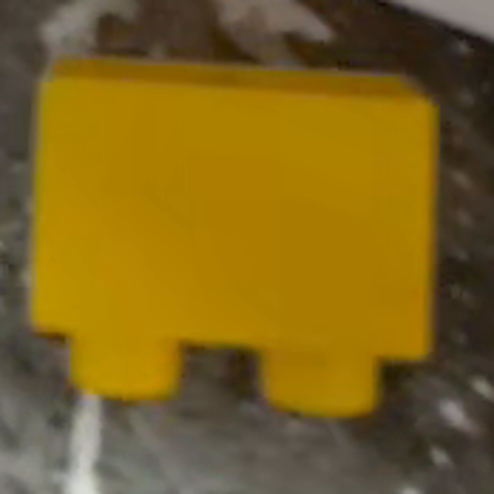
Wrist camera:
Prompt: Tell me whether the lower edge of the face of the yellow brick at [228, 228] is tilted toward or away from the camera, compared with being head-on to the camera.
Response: away from the camera

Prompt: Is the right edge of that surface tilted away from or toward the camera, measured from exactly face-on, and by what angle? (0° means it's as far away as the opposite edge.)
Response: 0°

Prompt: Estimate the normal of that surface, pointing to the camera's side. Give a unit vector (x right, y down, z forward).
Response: (0.01, 0.24, -0.97)

